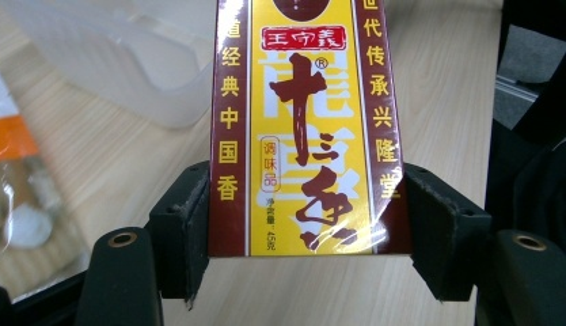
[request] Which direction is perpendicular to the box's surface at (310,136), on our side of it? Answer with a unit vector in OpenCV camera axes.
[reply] [0.03, -0.25, -0.97]
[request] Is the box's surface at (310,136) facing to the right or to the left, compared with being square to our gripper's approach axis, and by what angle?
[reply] to the right by 1°
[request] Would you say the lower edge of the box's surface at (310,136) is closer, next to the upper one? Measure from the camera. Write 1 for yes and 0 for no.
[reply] 1
